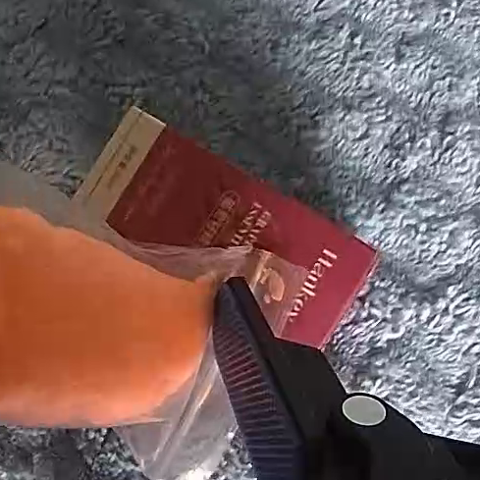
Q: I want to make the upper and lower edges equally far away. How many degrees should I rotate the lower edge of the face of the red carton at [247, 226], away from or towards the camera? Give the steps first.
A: Normal (right, down, forward): (-0.03, -0.06, -1.00)
Result: Turn it away from the camera by 5 deg.
